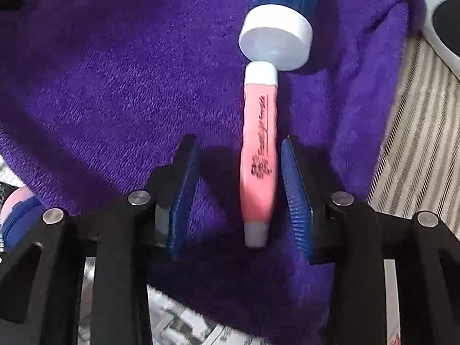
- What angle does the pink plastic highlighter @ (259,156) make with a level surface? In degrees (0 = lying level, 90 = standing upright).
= 0 degrees
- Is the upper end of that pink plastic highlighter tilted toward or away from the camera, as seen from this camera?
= Away
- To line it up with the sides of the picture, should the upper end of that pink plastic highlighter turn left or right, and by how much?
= Turn it left by 2 degrees
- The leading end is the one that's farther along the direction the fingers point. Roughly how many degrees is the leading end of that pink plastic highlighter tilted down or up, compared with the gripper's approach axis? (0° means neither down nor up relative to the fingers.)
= Up by 43 degrees
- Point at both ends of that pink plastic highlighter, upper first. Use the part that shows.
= (261,63) and (255,248)
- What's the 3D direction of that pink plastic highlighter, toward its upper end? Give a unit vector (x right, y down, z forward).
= [0.07, -0.98, 0.20]
